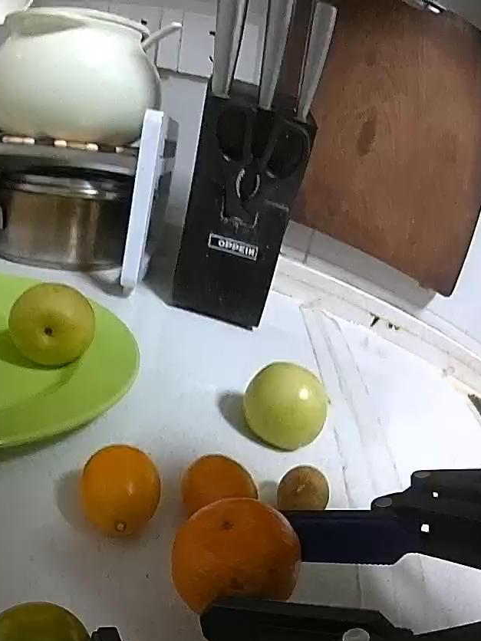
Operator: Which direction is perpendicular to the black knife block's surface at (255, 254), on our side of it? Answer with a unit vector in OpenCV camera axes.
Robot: [0.06, 0.20, -0.98]
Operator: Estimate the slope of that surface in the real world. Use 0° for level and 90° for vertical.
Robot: 81 deg
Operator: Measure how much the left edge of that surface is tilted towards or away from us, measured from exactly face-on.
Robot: 6 deg towards
